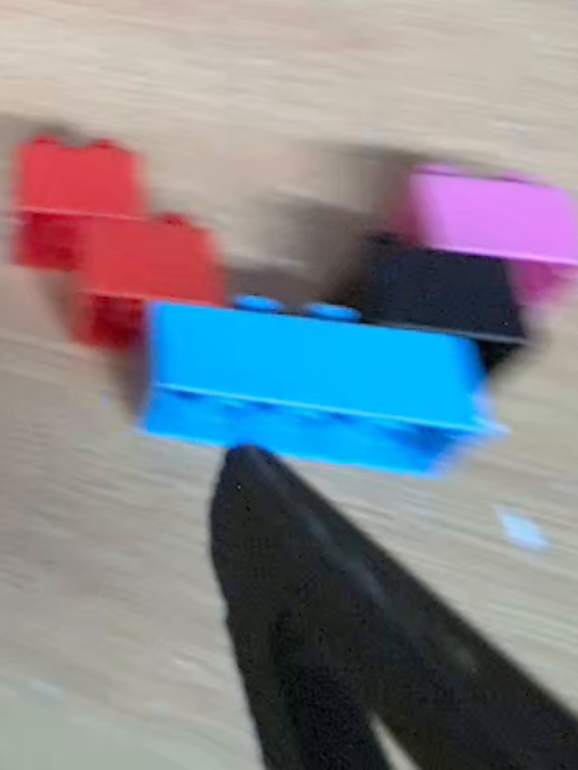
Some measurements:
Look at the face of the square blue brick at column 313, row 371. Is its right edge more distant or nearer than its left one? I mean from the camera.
more distant
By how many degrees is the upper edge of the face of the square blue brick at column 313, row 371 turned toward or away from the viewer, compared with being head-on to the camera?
away by 21 degrees
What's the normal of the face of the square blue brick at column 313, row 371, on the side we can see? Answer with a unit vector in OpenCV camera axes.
(0.26, -0.34, -0.90)
